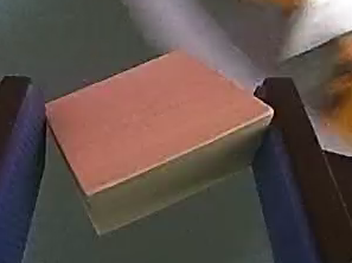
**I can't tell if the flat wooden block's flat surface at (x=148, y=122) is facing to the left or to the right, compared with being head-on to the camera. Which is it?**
left

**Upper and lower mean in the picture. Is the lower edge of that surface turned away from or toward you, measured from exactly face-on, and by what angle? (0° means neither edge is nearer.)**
49 degrees toward

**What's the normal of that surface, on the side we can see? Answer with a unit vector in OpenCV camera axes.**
[-0.13, -0.74, -0.66]

